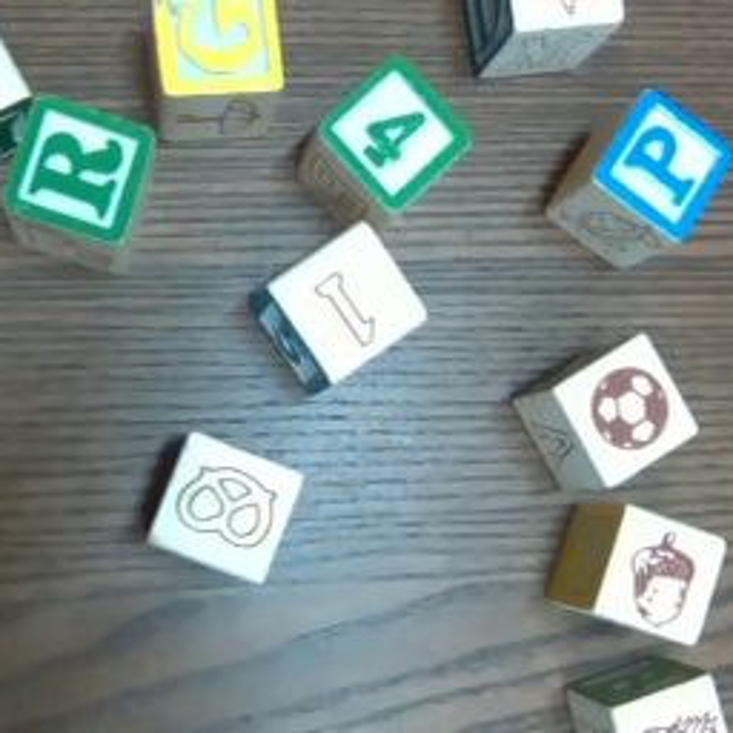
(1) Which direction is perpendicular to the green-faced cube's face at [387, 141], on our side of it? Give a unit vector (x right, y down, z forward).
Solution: x=0.20, y=-0.14, z=-0.97
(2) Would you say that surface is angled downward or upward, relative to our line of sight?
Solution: up
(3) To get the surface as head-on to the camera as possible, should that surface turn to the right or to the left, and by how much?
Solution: turn it left by 13 deg
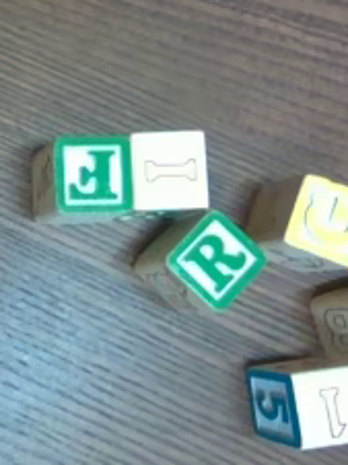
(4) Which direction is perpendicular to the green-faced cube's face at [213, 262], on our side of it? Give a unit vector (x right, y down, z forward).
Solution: x=0.42, y=-0.11, z=-0.90
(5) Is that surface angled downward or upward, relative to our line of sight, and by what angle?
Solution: up by 4 deg
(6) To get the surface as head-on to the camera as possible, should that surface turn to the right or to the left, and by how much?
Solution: turn it left by 28 deg
